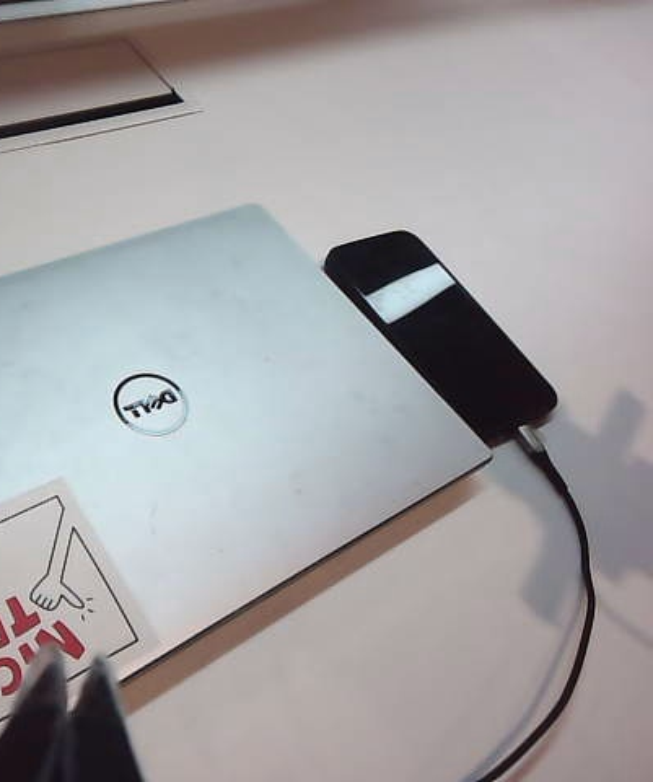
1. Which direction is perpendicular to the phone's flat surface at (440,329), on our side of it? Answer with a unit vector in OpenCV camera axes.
x=0.36, y=-0.59, z=-0.72
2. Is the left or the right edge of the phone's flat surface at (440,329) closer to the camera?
Left.
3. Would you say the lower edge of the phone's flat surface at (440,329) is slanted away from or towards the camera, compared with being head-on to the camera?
Towards.
